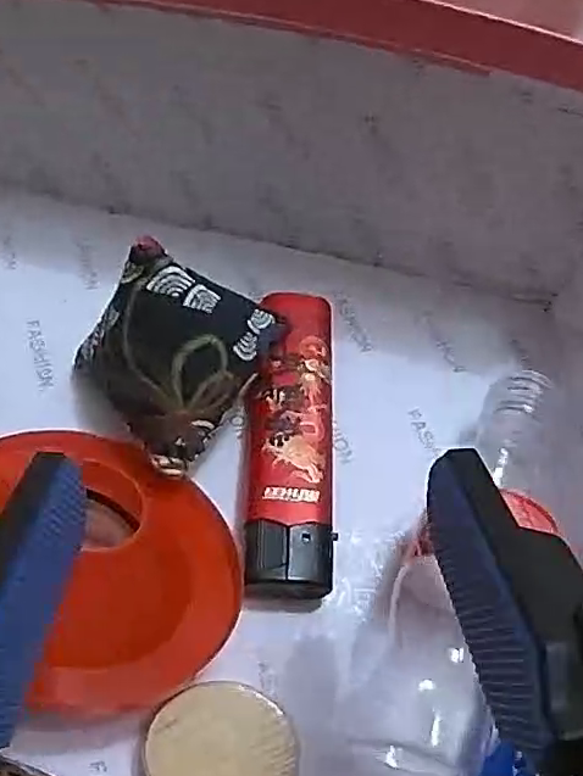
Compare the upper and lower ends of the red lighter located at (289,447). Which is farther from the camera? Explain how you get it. Ends: upper (295,292); lower (283,602)
Axis, lower to upper (right, down, forward): (0.03, -0.85, 0.52)
Result: The upper end.
